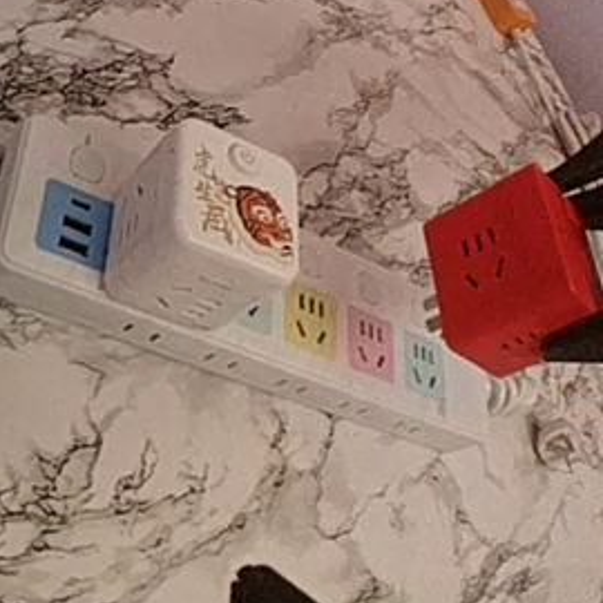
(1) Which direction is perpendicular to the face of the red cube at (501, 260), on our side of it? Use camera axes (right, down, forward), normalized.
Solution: x=-0.61, y=-0.26, z=-0.75
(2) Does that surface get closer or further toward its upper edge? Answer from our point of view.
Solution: further
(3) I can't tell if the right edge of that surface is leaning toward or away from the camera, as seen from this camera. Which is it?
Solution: toward the camera
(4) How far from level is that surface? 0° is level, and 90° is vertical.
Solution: 79 deg
